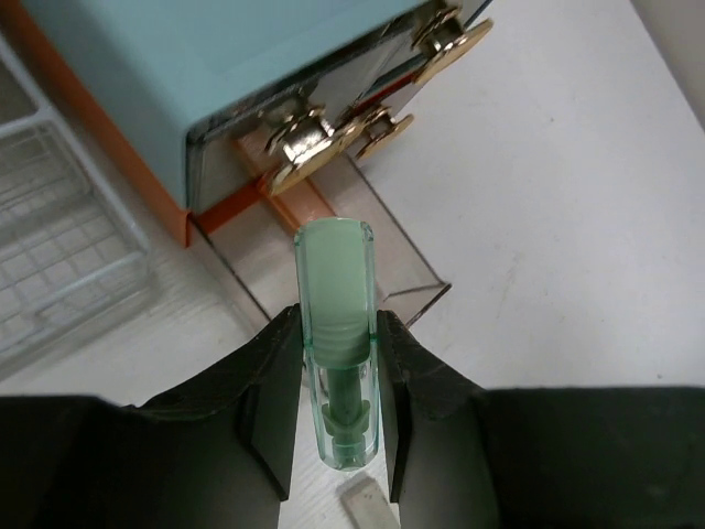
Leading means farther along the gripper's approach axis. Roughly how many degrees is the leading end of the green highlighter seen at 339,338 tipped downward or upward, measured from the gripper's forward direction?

44° up

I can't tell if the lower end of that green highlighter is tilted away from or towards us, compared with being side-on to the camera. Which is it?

Away

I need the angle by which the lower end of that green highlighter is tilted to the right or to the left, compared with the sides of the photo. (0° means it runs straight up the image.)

4° right

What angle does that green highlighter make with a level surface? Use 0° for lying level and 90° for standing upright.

12°

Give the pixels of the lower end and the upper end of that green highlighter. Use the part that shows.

348,470 and 331,217

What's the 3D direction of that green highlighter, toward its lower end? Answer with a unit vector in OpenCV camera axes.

x=0.06, y=1.00, z=0.07

